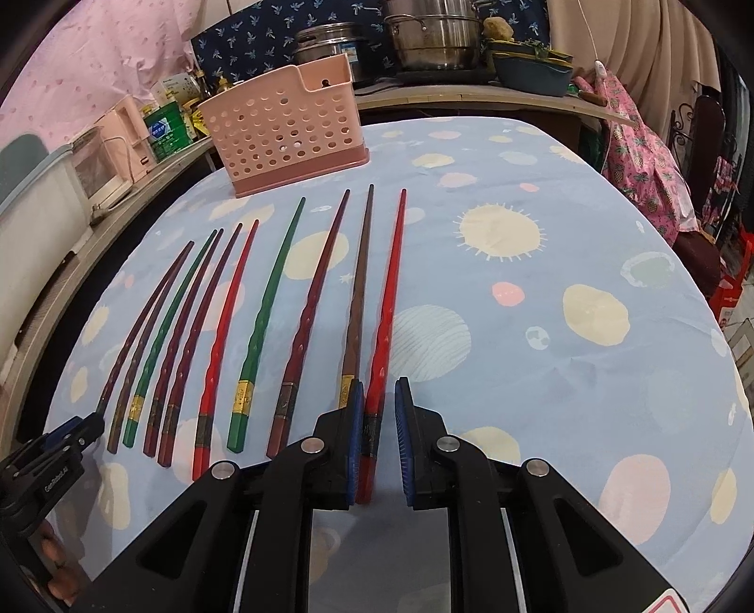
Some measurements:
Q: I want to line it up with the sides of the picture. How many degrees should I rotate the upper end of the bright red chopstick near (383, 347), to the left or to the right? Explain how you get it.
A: Ends: upper (403, 189); lower (361, 504)
Result: Turn it left by 8 degrees
